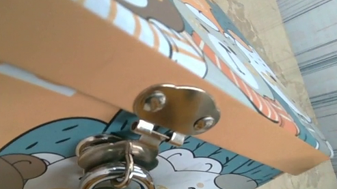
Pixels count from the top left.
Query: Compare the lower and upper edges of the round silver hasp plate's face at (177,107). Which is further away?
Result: Lower
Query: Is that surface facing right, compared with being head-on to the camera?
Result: Yes
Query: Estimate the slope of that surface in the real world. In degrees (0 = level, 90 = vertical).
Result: 62°
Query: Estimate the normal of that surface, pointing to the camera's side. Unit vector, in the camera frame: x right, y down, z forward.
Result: (0.29, 0.63, -0.72)
